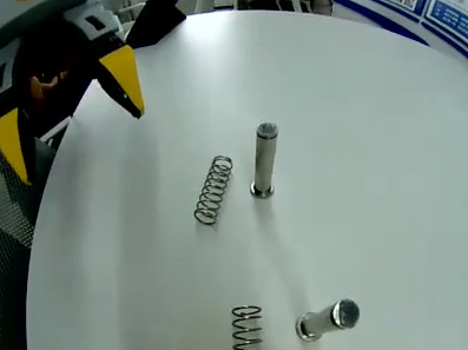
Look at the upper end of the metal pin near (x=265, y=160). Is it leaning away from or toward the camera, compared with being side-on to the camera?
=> toward
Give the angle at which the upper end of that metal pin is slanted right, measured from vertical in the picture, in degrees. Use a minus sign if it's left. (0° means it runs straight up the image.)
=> 6
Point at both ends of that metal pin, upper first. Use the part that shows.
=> (x=269, y=122) and (x=260, y=197)
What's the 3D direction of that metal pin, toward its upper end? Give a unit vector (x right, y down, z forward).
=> x=-0.03, y=-0.62, z=-0.79
